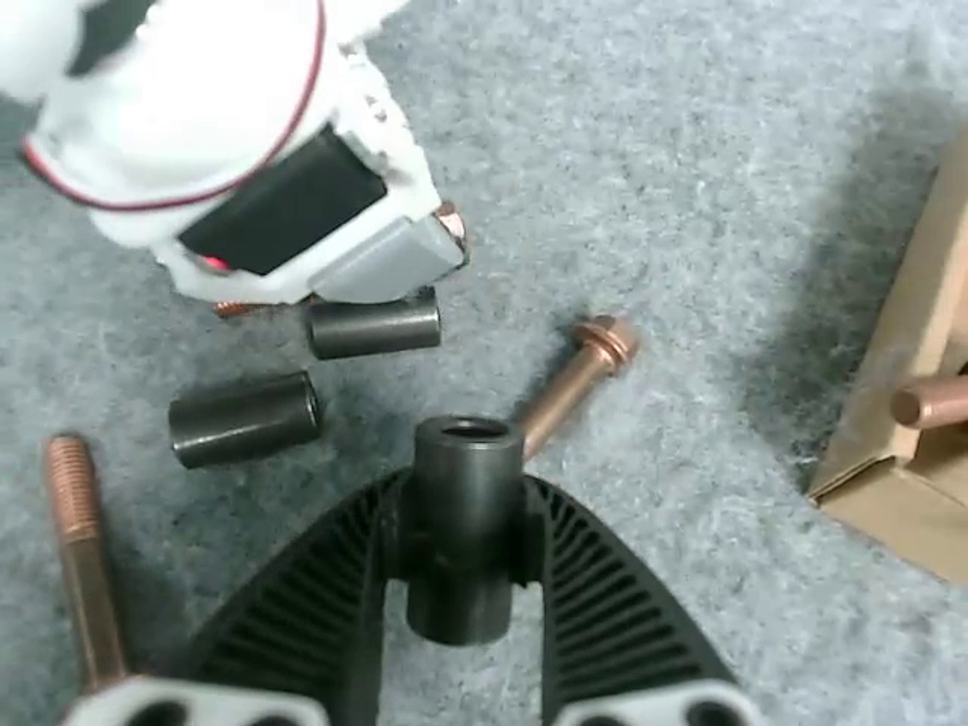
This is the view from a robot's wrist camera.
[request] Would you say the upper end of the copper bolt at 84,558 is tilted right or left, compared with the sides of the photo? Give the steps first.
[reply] Ends: upper 63,435; lower 107,686
Result: left
